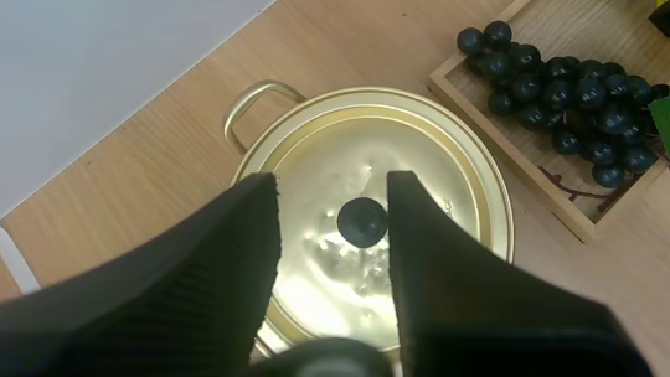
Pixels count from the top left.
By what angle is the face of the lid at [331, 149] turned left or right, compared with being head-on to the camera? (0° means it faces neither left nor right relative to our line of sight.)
11° left
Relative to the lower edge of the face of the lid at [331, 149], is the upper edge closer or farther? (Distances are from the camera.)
Farther
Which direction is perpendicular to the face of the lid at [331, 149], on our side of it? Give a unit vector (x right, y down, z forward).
[-0.18, -0.15, -0.97]
